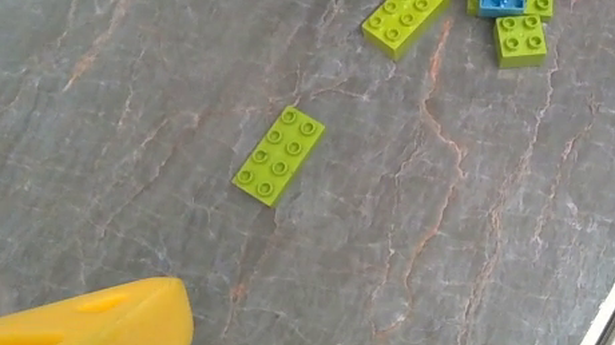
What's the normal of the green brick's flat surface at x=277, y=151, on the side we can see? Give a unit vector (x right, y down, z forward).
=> x=-0.19, y=-0.26, z=-0.95
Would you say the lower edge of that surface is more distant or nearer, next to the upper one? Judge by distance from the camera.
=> Nearer
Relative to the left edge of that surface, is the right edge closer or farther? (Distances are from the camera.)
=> Closer
